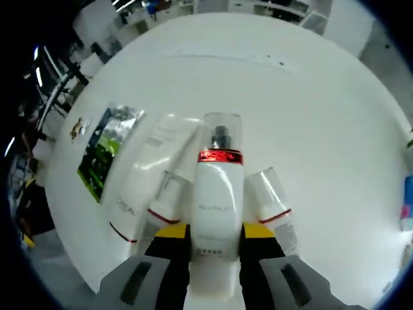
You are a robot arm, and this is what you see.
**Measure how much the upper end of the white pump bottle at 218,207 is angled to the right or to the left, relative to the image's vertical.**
4 degrees right

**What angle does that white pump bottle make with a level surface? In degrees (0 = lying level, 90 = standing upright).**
0 degrees

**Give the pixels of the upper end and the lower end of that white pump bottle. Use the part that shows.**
222,113 and 211,298

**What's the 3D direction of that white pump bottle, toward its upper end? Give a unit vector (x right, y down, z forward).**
(0.08, -0.94, 0.33)

